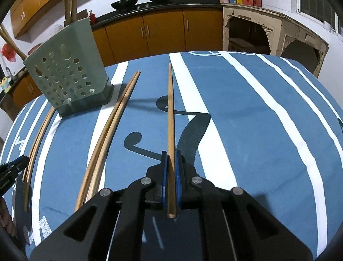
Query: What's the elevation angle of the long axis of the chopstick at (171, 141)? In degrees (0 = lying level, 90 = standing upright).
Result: 1 degree.
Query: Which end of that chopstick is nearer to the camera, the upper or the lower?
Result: Lower.
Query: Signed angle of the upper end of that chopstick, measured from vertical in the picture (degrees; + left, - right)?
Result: 1
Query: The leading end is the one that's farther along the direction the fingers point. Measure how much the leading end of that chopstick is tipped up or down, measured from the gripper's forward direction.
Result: 34 degrees up.
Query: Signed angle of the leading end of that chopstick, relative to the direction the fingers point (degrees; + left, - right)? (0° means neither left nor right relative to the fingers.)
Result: 1
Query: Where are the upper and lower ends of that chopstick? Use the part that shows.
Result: (170, 63) and (172, 218)
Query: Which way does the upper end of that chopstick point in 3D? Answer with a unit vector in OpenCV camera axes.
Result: (-0.01, -0.79, 0.61)
